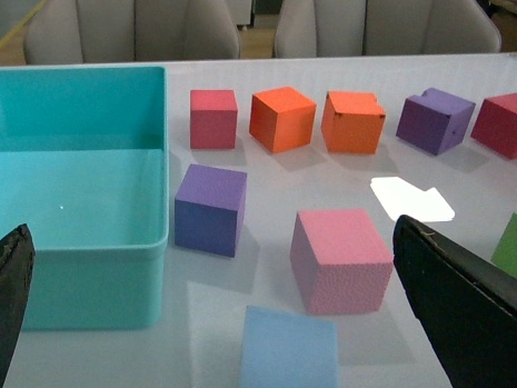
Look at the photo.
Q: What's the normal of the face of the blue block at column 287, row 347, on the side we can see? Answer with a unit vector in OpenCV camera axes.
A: [0.10, -0.78, -0.62]
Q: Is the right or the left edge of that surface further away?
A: the right edge
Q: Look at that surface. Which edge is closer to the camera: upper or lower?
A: the lower edge
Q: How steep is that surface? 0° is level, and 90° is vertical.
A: 0°
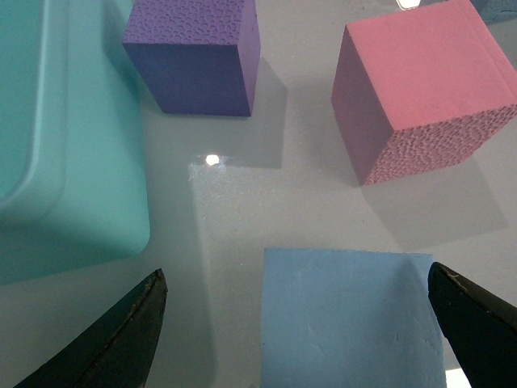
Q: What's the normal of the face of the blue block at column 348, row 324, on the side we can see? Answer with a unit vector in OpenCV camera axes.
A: [-0.07, -0.38, -0.92]
